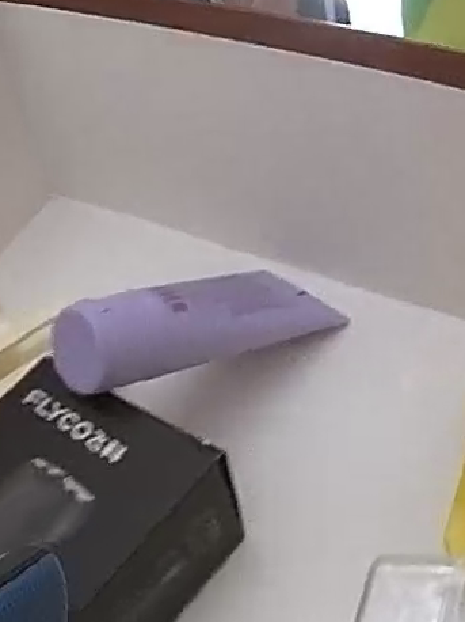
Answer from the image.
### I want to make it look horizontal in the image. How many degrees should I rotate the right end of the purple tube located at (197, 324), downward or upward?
Turn it down by 10 degrees.

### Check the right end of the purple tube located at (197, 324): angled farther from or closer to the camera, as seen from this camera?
Farther.

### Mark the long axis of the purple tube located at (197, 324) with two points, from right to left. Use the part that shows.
(343, 299) and (51, 350)

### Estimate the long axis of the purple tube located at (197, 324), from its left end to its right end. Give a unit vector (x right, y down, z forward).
(0.70, -0.12, 0.70)

